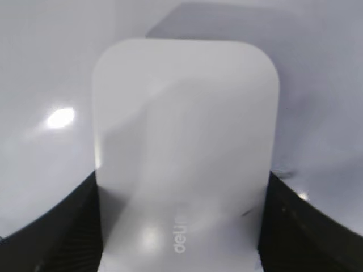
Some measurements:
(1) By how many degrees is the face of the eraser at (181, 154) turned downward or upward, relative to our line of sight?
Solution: down by 19°
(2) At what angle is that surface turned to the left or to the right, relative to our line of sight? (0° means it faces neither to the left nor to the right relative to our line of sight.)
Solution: 0°
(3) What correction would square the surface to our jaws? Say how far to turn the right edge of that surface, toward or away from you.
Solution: turn it away from me by 1°
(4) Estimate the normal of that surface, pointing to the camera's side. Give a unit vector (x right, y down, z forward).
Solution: (0.00, 0.25, -0.97)
